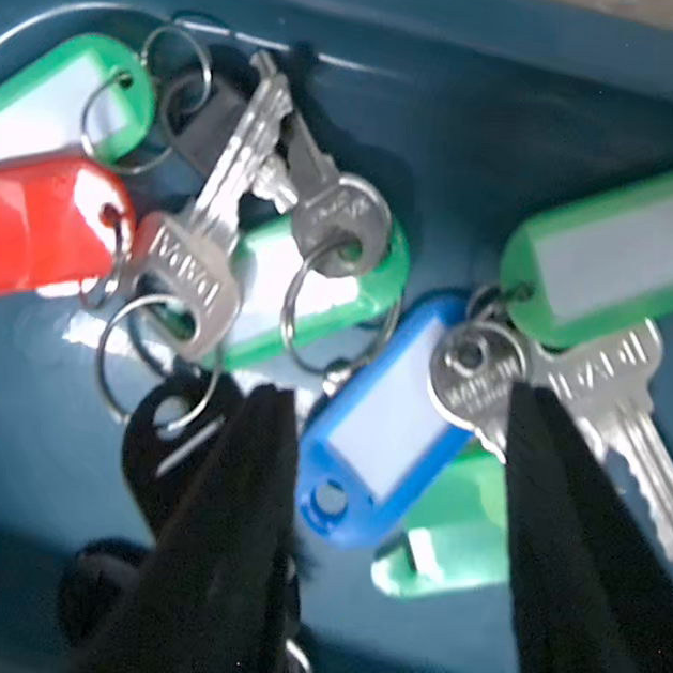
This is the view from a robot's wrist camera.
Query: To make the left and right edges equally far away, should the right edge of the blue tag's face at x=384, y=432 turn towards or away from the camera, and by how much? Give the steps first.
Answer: Normal (right, down, forward): (-0.15, 0.31, -0.94)
Result: turn it away from the camera by 6°
